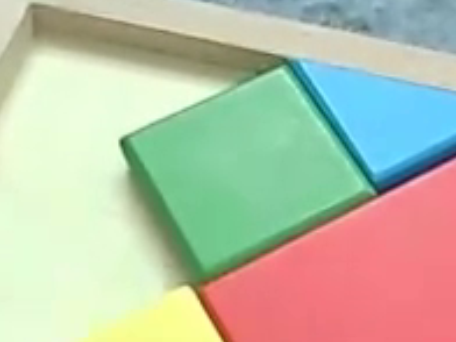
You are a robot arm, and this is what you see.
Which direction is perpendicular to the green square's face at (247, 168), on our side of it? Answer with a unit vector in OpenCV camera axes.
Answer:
[-0.11, -0.55, -0.83]
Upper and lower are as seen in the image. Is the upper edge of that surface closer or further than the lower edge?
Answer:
Further
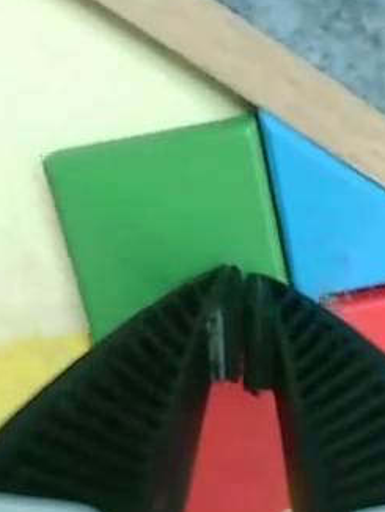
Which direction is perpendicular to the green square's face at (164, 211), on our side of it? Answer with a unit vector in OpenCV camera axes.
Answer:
[-0.08, 0.40, -0.91]
